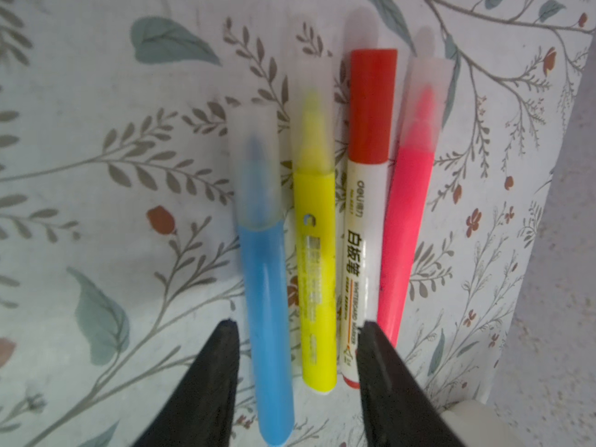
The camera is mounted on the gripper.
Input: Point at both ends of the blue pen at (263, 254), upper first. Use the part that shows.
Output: (250, 105) and (280, 445)
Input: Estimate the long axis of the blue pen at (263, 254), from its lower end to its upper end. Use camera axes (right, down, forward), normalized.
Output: [-0.05, -0.90, -0.44]
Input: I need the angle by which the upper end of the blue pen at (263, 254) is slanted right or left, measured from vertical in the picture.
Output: left by 5°
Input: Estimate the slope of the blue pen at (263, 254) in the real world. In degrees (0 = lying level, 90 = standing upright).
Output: 3°
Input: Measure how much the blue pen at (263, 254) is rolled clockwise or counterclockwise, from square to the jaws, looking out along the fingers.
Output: counterclockwise by 3°
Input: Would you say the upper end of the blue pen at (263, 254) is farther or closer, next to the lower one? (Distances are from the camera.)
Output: closer
